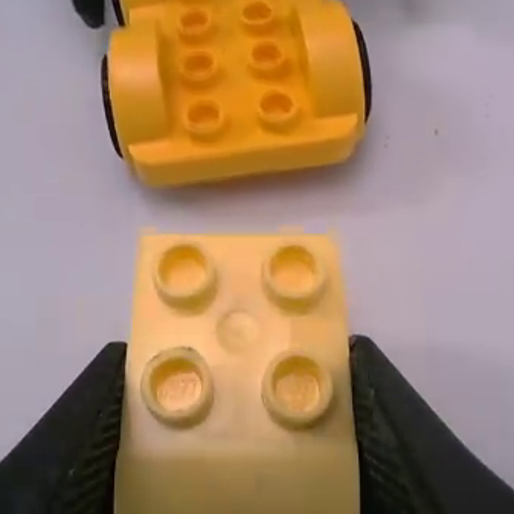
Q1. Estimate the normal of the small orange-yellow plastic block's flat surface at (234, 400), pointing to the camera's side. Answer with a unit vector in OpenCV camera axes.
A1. (0.00, -0.39, -0.92)

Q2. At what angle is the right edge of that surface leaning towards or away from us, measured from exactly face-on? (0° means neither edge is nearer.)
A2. Towards us by 2 degrees.

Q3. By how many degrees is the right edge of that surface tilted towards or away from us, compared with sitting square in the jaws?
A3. Towards us by 1 degree.

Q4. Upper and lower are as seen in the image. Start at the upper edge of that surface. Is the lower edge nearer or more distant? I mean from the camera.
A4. Nearer.

